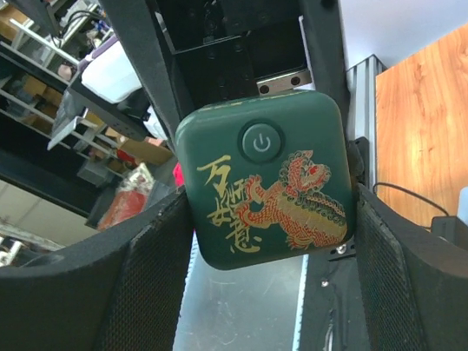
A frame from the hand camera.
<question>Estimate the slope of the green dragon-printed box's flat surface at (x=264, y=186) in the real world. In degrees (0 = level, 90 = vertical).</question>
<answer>70 degrees.</answer>
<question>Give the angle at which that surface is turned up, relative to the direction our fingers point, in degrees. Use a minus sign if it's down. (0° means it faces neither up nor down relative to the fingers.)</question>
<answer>42</answer>
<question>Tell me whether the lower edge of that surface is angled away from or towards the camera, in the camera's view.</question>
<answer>Away from the camera.</answer>
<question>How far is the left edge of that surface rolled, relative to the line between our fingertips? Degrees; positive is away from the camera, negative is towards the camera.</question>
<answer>-4</answer>
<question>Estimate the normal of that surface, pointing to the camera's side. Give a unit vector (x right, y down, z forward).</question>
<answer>[-0.08, 0.23, -0.97]</answer>
